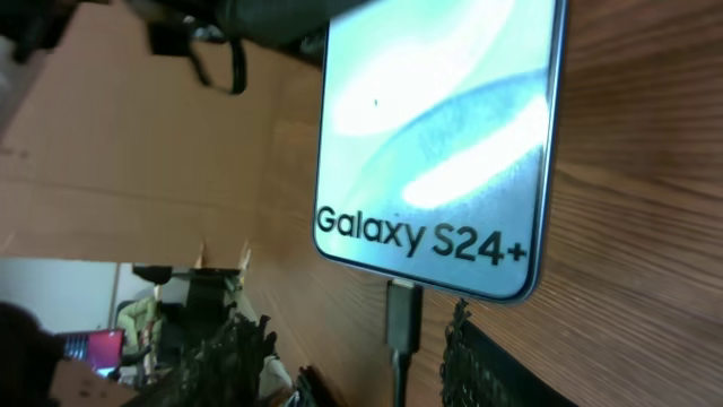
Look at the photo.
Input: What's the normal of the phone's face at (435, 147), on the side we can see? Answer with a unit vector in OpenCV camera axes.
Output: [-0.59, -0.02, -0.81]
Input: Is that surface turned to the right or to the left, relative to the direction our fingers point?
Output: left
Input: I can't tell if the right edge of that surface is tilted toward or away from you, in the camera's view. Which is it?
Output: toward
